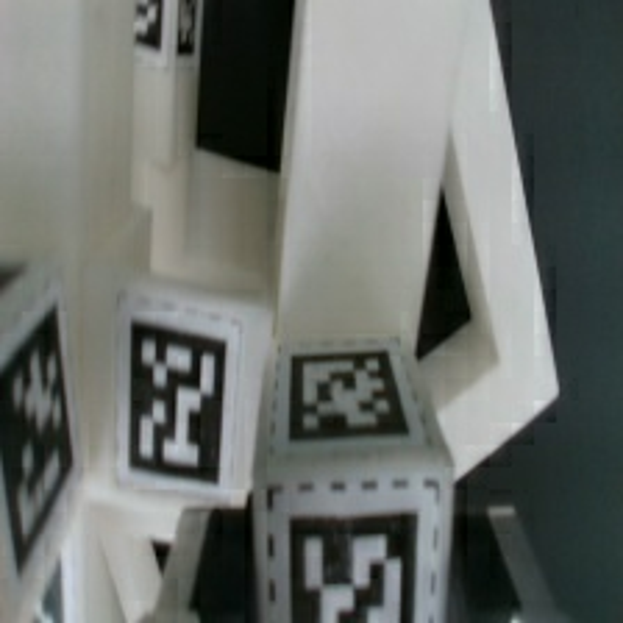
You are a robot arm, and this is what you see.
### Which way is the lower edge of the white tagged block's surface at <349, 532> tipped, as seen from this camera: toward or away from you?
Away

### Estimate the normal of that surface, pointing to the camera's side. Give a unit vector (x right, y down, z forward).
[0.05, 0.25, -0.97]

